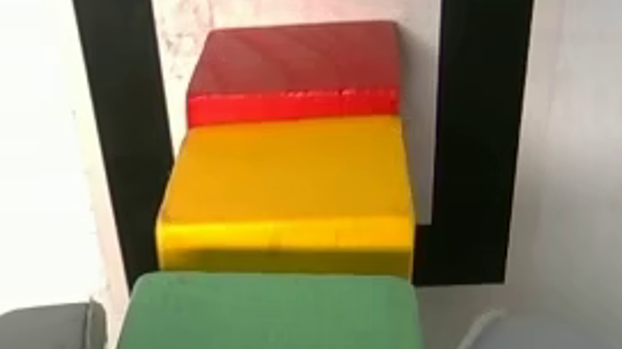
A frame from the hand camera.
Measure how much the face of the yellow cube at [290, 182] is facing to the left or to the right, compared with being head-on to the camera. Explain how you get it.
Normal (right, down, forward): (-0.01, -0.90, -0.44)
Result: 2° to the left.
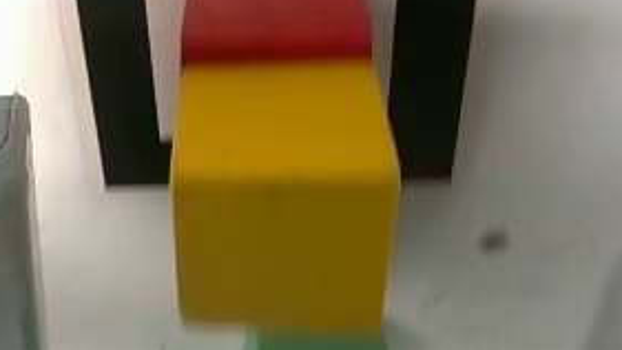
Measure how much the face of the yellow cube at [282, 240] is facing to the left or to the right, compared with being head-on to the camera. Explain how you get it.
Normal (right, down, forward): (0.05, 0.55, -0.84)
Result: 1° to the right.
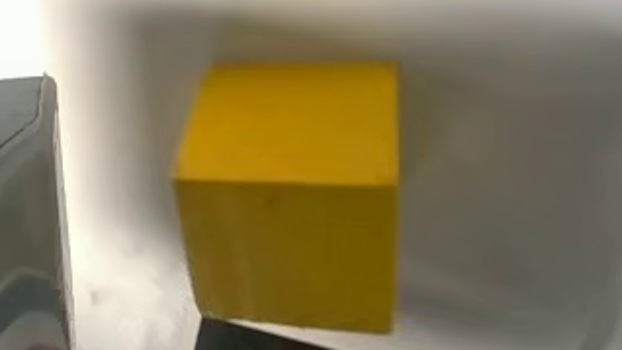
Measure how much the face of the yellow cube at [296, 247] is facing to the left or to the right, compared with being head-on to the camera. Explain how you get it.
Normal (right, down, forward): (-0.07, 0.63, -0.78)
Result: 7° to the left.
